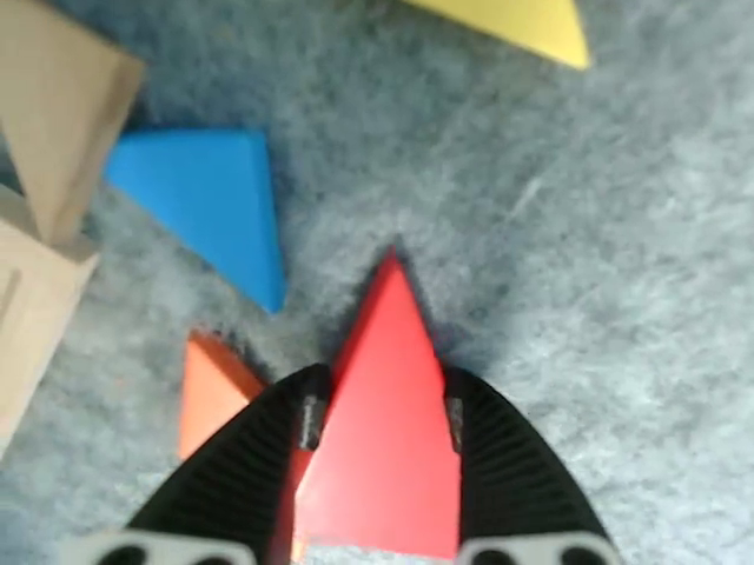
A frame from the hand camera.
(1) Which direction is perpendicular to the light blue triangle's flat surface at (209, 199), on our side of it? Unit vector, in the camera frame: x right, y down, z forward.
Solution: [-0.13, 0.45, -0.88]
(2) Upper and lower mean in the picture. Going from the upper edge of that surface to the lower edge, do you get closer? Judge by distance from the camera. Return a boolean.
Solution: False
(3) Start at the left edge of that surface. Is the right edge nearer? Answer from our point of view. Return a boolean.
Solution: True
